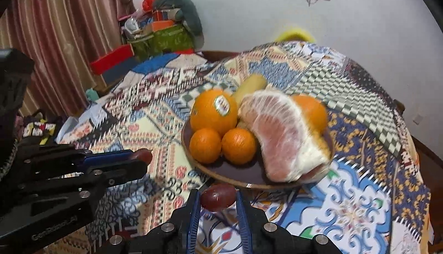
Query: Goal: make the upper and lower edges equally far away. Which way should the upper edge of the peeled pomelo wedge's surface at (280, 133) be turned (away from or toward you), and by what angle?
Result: turn it toward me by 29 deg
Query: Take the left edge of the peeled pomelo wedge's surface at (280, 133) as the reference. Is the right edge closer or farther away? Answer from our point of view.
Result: closer
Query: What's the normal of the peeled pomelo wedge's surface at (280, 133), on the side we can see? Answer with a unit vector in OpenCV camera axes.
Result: (-0.72, -0.43, -0.54)
